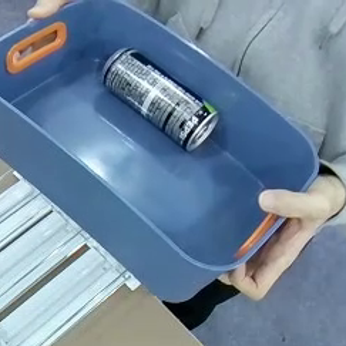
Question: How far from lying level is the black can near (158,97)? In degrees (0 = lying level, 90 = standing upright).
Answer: 1 deg

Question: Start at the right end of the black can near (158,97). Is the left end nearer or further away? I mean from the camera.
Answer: further away

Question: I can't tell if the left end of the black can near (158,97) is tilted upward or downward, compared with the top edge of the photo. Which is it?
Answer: up

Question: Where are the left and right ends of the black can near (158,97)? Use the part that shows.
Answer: (107,61) and (207,137)

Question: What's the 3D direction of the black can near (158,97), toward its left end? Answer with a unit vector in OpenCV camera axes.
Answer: x=-0.74, y=-0.64, z=0.21

